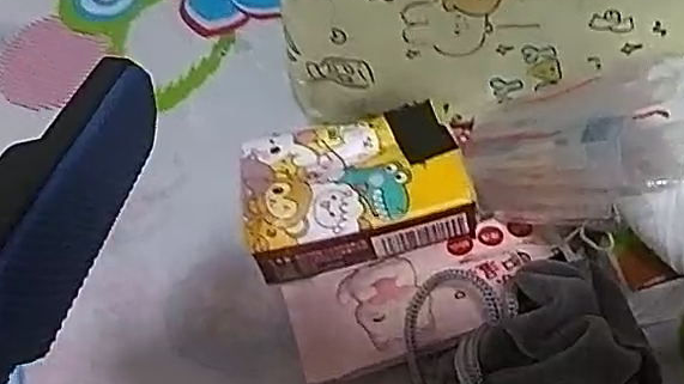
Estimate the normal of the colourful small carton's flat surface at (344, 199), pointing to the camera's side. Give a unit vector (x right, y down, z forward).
(-0.17, -0.52, -0.84)
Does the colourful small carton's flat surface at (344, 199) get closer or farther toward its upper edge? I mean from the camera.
Farther.
